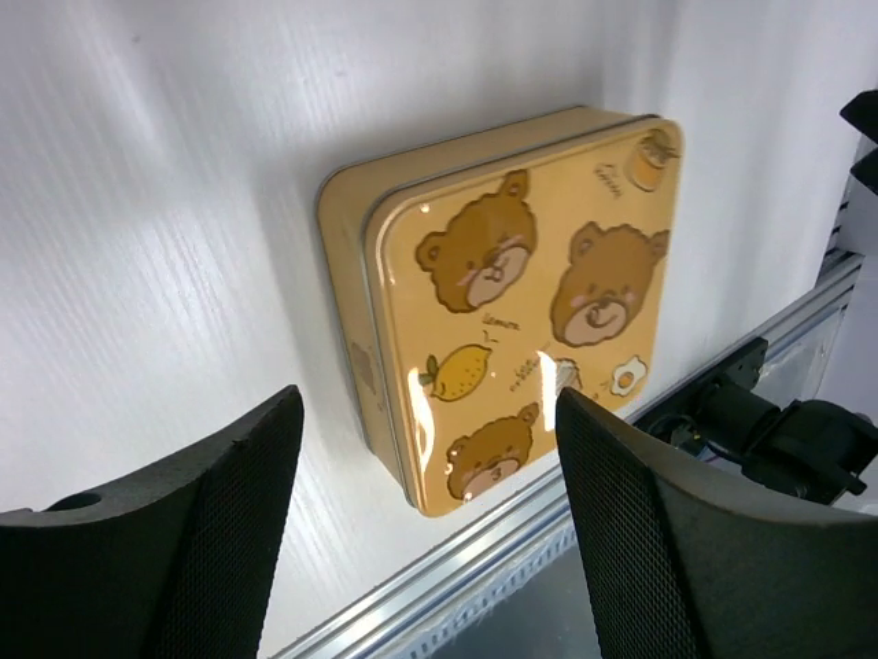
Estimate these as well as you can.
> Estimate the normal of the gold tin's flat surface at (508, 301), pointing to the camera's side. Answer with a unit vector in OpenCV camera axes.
(0.54, 0.40, -0.74)
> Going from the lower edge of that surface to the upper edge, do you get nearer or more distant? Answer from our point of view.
Nearer
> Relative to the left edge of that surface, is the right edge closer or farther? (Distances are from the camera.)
Farther
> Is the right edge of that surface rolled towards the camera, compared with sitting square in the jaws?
No
